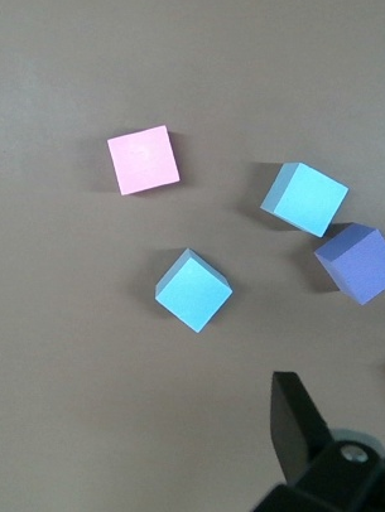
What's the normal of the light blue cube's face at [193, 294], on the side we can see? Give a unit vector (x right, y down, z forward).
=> [0.09, 0.17, -0.98]
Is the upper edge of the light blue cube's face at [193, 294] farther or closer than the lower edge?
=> Closer
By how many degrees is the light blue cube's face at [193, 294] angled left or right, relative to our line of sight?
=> Right by 6°
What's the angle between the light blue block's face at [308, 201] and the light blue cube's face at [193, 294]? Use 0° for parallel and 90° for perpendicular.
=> 1°
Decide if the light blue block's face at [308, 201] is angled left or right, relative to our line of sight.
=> Right
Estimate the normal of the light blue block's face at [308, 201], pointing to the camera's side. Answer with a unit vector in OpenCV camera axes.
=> [0.09, 0.18, -0.98]
